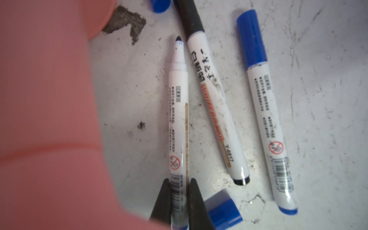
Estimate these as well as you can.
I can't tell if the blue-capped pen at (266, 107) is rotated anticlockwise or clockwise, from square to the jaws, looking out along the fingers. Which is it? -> Anticlockwise
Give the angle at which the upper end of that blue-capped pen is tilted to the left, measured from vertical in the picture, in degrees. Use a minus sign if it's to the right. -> 12
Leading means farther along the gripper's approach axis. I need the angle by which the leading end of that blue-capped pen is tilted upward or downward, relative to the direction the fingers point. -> 65 degrees up
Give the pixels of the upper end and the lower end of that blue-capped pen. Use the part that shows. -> (245, 11) and (288, 215)
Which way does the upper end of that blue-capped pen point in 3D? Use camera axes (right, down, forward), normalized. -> [-0.24, -0.97, -0.05]
